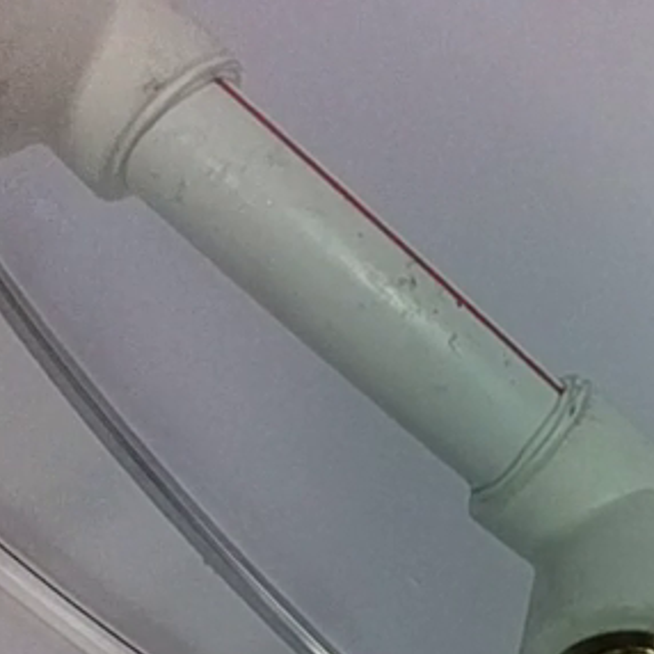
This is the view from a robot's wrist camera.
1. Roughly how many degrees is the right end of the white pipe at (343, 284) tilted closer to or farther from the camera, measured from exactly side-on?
5 degrees closer.
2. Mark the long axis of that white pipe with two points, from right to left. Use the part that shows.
(523, 451) and (164, 115)
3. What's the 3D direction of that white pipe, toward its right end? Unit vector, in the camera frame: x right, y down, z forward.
x=0.74, y=0.67, z=-0.05
